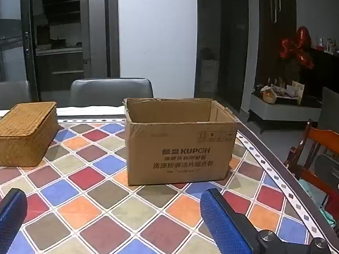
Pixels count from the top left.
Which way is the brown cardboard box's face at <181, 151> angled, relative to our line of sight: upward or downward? Downward
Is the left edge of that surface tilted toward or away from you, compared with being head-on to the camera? Toward me
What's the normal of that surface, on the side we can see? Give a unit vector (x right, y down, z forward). x=0.21, y=0.45, z=-0.87
